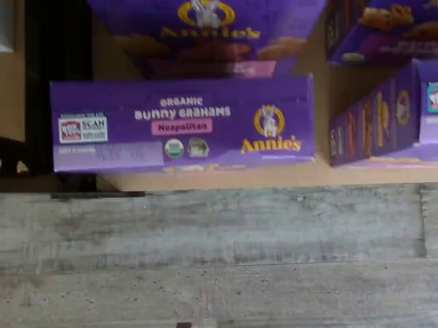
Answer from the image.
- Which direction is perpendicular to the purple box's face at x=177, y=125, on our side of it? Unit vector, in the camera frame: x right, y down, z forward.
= (-0.03, -0.05, -1.00)
